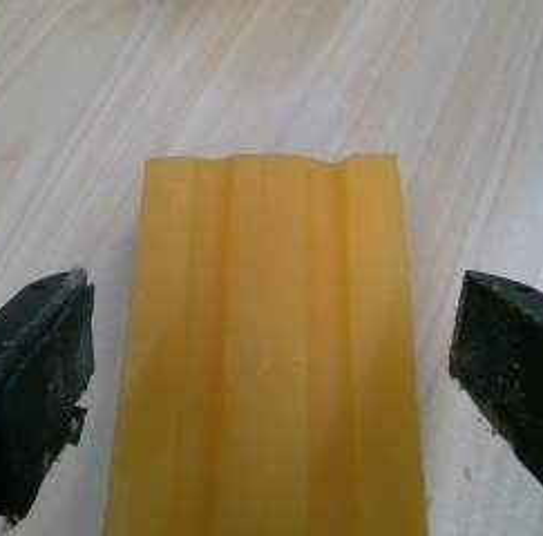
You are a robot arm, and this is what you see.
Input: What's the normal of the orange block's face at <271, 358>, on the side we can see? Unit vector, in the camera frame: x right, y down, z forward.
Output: (0.00, -0.31, -0.95)
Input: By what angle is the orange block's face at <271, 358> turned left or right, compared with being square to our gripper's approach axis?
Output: 6° left
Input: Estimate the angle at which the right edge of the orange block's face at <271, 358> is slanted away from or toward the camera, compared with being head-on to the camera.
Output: 0°
